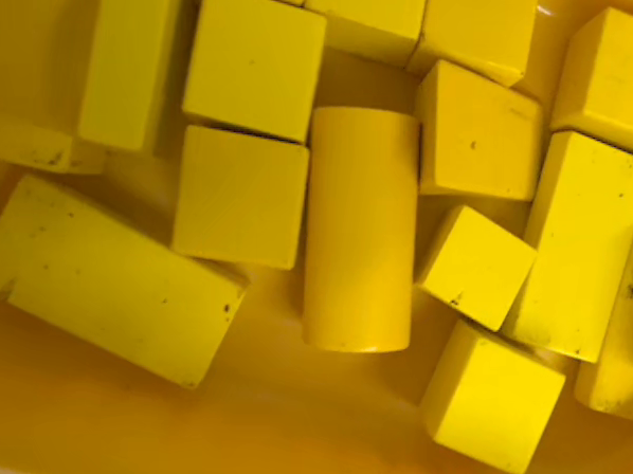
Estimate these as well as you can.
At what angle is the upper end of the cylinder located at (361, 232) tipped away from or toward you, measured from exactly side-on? Toward me by 2°.
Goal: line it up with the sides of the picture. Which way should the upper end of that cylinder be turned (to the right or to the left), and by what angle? Turn it to the left by 3°.
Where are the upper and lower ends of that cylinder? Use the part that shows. (369, 108) and (354, 353)
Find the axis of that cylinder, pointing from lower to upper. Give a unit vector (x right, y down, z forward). x=0.06, y=-1.00, z=-0.04
